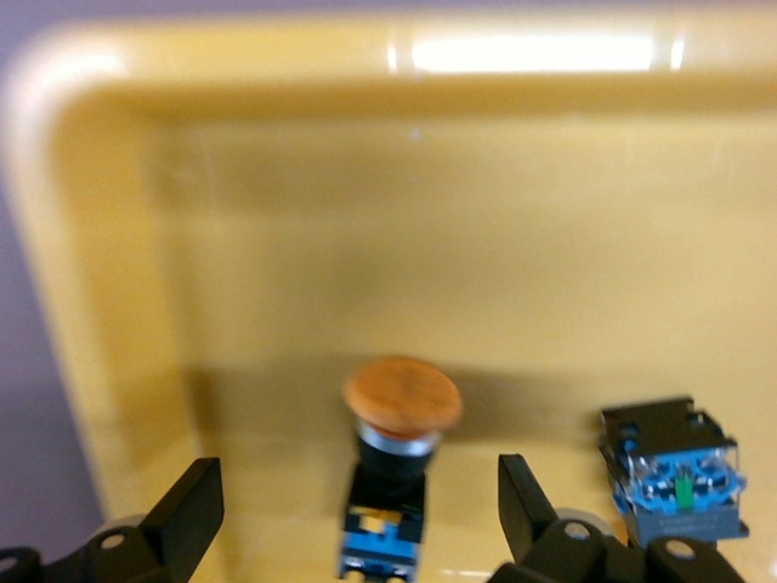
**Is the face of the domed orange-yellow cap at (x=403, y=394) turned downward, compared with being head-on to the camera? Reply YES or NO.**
NO

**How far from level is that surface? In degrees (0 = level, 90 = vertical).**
79 deg

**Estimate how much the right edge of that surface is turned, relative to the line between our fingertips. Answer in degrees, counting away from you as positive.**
6

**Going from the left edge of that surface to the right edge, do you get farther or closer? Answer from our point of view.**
Farther

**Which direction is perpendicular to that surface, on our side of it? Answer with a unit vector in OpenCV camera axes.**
x=0.09, y=-0.84, z=-0.54

